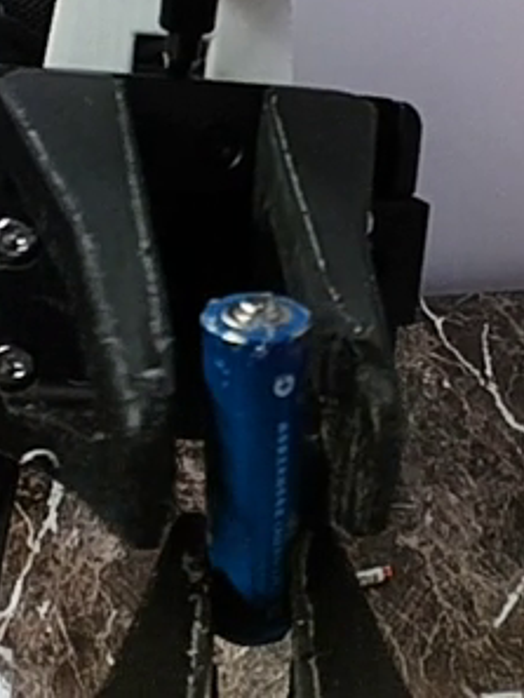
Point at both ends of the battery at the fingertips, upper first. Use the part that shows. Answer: [256, 294] and [253, 643]
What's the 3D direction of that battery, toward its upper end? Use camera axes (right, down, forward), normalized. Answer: (0.01, -0.91, -0.42)
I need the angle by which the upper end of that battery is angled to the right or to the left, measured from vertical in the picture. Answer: 1 deg right.
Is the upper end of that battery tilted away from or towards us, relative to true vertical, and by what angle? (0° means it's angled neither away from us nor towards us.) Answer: 15 deg away.
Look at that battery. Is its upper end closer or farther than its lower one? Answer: Closer.
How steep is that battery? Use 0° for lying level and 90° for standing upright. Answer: 75 deg.
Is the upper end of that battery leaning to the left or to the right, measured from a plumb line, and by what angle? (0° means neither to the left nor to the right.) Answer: 2 deg left.
